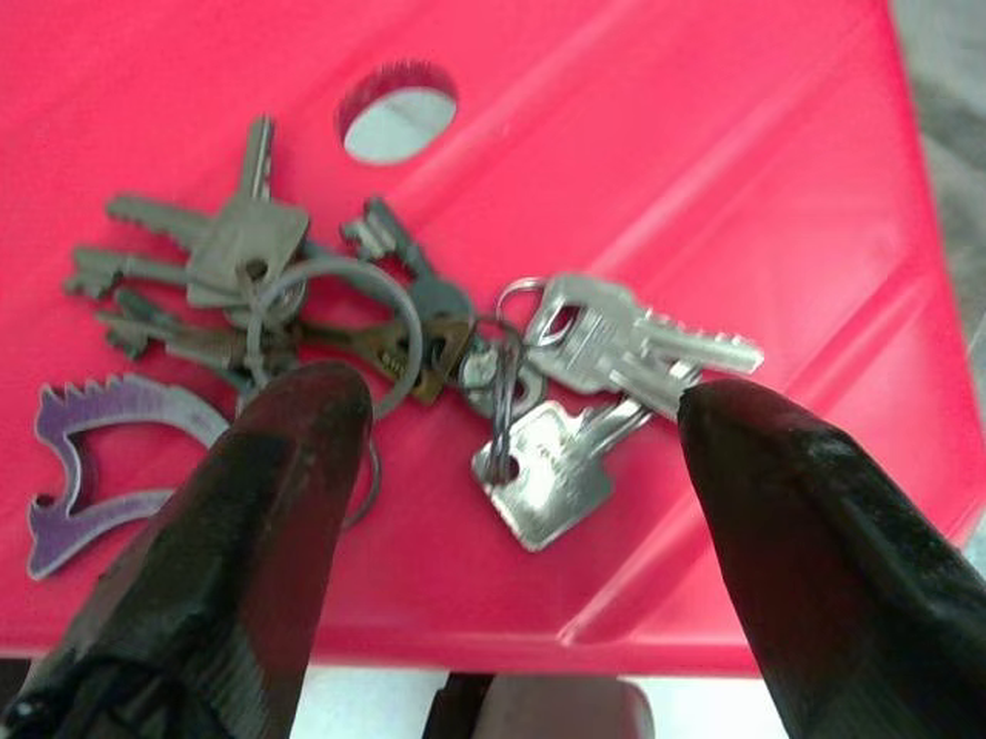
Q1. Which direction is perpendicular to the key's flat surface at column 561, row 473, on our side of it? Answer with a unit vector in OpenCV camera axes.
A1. [0.03, -0.32, -0.95]

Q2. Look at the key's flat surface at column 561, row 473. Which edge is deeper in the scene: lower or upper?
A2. the upper edge

